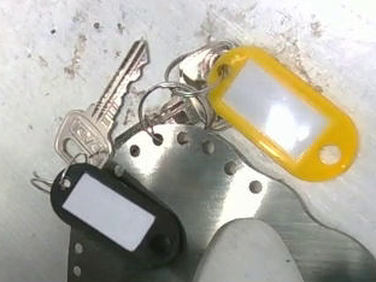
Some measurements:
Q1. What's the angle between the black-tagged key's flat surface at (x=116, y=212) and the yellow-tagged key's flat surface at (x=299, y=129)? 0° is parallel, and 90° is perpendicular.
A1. 29°.

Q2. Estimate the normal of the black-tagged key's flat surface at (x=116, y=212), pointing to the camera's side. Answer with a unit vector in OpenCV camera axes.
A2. [-0.03, -0.24, -0.97]

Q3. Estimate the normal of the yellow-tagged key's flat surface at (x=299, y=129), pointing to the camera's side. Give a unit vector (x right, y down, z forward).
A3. [-0.38, 0.12, -0.92]

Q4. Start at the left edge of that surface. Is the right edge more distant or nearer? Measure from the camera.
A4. Nearer.

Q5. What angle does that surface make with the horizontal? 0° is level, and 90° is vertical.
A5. 4°.

